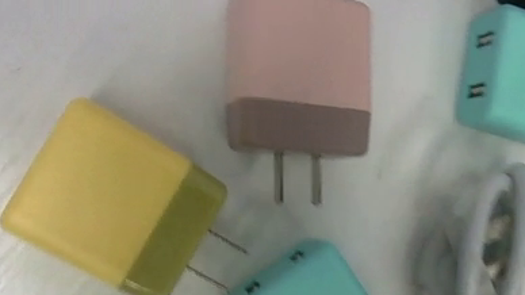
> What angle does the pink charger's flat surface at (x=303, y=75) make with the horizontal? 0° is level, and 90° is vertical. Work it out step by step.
Normal (right, down, forward): x=0.21, y=-0.10, z=-0.97
Up: x=0.27, y=-0.05, z=-0.96
Result: 4°.
